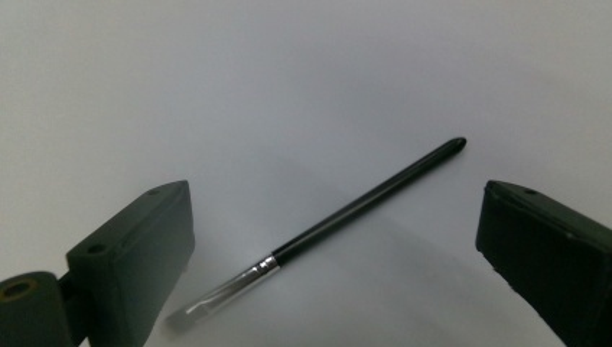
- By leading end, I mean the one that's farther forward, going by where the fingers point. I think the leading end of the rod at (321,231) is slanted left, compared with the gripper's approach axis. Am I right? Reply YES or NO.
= NO
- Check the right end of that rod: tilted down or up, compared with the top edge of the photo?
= up
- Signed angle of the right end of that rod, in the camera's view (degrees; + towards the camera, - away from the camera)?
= -5
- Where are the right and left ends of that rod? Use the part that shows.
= (465,139) and (169,328)
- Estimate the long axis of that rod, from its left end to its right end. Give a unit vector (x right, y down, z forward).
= x=0.85, y=-0.52, z=0.12
